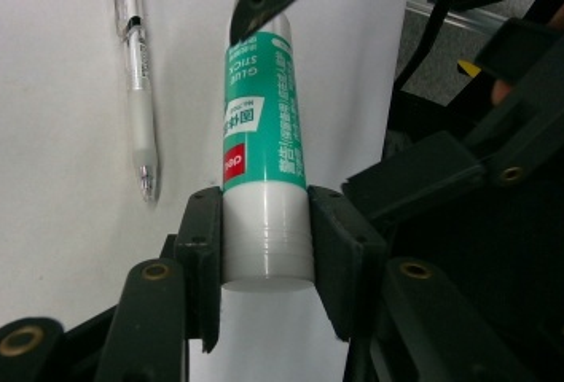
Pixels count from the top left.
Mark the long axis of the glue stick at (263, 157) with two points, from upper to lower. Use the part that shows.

(255, 16) and (269, 289)

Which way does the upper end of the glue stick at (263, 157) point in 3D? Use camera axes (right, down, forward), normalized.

[-0.07, -0.91, 0.42]

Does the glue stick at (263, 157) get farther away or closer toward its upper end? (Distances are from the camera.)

farther away

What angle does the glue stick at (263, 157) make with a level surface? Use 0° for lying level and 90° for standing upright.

10°

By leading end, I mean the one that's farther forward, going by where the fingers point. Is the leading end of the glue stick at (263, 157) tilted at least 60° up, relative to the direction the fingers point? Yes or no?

no

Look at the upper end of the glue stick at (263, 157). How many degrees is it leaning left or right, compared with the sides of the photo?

3° left

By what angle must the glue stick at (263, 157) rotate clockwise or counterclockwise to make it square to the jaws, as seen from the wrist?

turn it 1° clockwise

